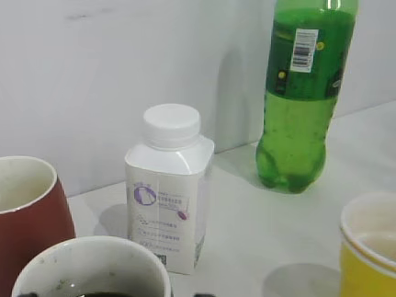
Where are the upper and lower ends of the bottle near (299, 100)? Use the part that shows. (316, 0) and (284, 191)
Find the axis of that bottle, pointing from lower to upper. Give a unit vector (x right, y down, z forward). x=0.02, y=-0.88, z=-0.47
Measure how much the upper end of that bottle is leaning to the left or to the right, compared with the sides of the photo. to the right by 9°
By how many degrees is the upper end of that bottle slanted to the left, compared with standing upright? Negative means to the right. 1
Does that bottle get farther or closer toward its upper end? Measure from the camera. closer
